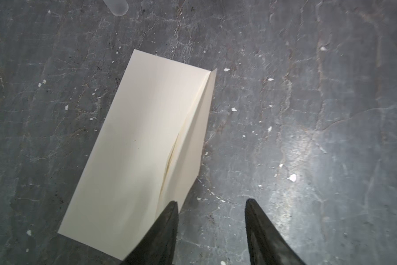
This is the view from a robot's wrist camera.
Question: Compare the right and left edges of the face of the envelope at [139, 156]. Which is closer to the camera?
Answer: the right edge

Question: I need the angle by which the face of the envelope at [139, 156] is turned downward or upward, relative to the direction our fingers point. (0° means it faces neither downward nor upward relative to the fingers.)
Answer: 38 deg upward

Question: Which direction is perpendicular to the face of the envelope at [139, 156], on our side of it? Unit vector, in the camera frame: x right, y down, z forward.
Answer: x=-0.14, y=-0.15, z=-0.98

